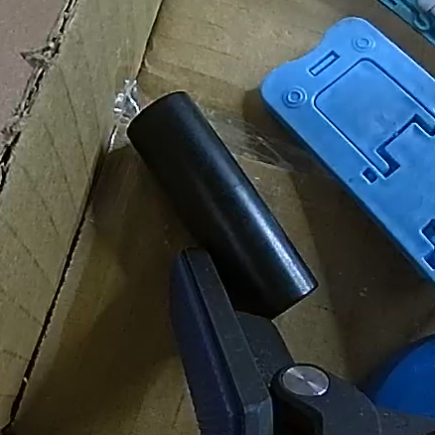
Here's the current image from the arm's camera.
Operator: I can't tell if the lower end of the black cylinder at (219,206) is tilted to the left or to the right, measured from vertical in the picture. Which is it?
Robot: right
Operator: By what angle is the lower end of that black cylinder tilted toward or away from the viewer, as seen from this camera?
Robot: 9 deg toward
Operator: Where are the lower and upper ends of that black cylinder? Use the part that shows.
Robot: (287,308) and (149,105)
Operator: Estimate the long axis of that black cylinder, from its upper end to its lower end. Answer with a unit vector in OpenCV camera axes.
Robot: x=0.56, y=0.82, z=-0.15
